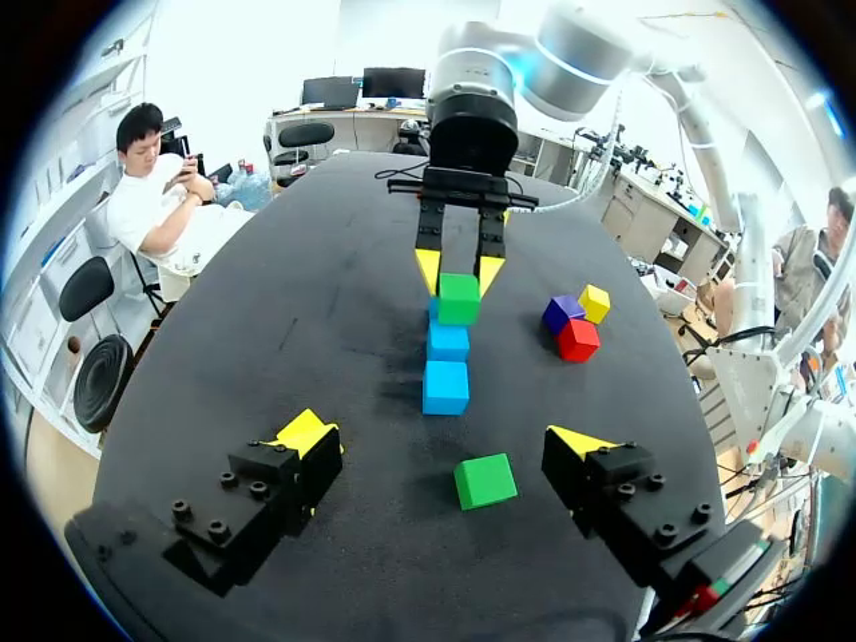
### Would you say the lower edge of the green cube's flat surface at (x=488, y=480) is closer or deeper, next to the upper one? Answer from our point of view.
closer

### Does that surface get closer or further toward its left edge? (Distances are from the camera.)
closer

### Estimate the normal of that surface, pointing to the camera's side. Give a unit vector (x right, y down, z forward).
[0.12, -0.68, -0.73]

